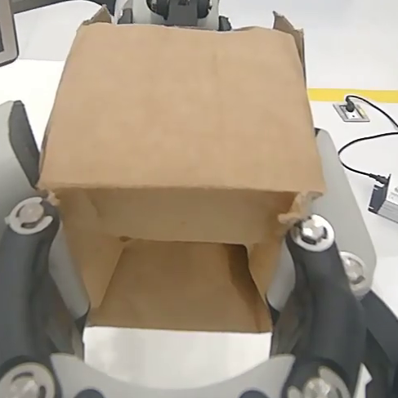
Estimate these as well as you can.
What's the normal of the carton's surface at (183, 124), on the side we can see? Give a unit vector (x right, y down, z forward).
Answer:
(0.03, -0.44, -0.90)
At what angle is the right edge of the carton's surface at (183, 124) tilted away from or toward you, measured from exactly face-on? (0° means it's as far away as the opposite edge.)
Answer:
0 degrees.
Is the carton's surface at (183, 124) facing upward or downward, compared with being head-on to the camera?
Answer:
Upward.
